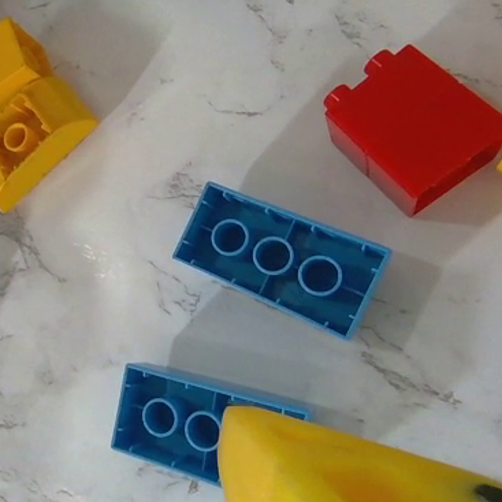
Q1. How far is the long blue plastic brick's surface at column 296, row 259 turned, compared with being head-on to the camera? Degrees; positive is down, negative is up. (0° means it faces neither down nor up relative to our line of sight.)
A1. -9

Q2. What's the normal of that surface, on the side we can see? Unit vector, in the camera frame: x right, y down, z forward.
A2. x=-0.19, y=-0.17, z=-0.97

